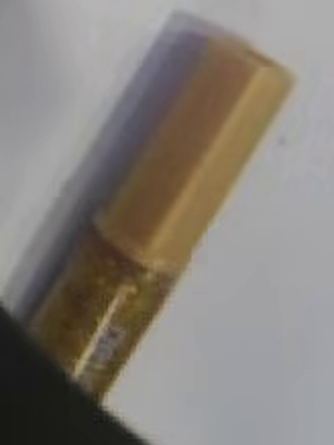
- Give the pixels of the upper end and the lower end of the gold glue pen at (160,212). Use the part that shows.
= (261,52) and (61,372)
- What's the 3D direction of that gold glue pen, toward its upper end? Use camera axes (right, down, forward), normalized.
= x=0.51, y=-0.81, z=-0.29
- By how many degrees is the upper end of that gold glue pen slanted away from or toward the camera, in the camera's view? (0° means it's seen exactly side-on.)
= Toward by 17°.
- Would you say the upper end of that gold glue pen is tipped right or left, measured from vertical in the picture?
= Right.
